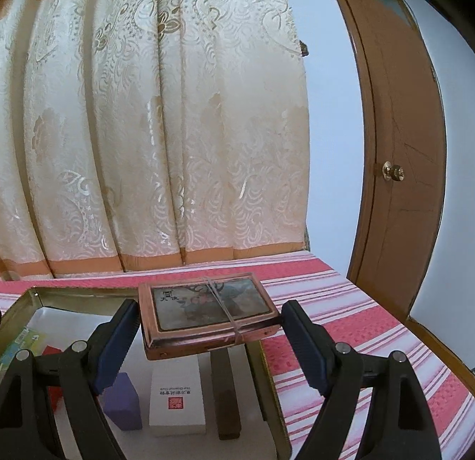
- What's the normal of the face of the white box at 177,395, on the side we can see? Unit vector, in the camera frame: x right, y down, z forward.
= x=0.03, y=-0.94, z=-0.33
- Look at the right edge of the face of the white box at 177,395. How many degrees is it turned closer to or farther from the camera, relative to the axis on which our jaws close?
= 1° closer
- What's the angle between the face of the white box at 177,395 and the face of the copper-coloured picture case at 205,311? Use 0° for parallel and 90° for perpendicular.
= 17°
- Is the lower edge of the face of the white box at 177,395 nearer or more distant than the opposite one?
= Nearer
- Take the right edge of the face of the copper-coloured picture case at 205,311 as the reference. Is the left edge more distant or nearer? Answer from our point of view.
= Nearer
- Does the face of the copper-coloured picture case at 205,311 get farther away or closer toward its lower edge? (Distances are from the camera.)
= Closer
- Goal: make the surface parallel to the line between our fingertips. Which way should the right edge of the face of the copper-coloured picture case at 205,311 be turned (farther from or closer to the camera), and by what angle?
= Turn it 8° closer to the camera
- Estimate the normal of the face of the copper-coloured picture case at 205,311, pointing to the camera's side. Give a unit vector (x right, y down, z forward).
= x=0.21, y=-0.83, z=-0.52
